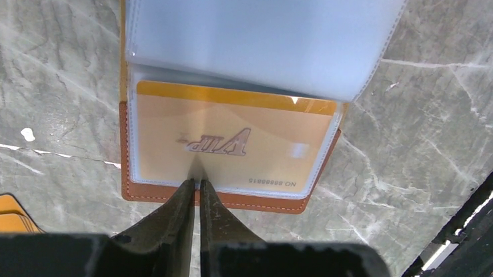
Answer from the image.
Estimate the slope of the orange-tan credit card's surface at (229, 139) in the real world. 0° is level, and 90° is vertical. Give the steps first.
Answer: Normal (right, down, forward): x=0.12, y=0.54, z=-0.83
Up: x=0.17, y=0.46, z=-0.87
Result: 6 degrees
